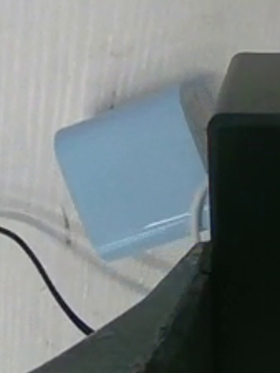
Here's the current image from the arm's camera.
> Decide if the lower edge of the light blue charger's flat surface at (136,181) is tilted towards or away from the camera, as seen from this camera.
Away.
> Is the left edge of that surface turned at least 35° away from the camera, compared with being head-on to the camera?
No.
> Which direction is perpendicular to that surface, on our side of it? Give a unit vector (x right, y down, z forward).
x=-0.38, y=0.21, z=-0.90
